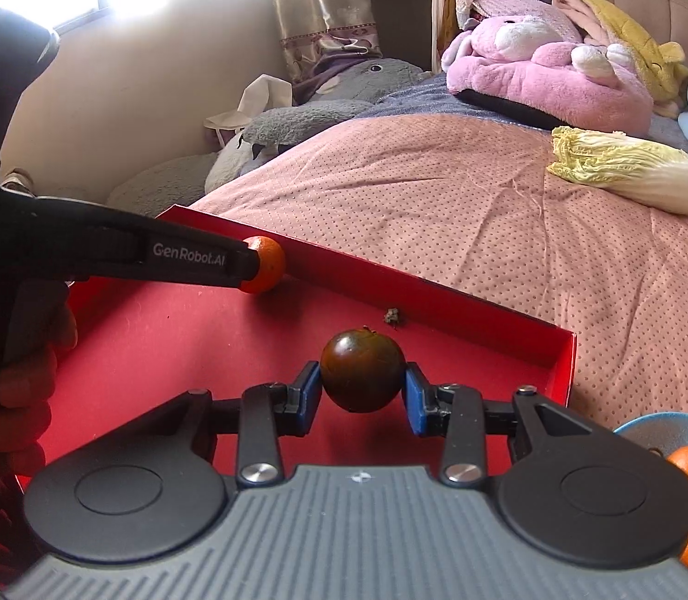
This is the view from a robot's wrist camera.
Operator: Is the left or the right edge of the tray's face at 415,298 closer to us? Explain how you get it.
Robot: Normal (right, down, forward): [-0.51, 0.56, -0.65]
Result: The right edge.
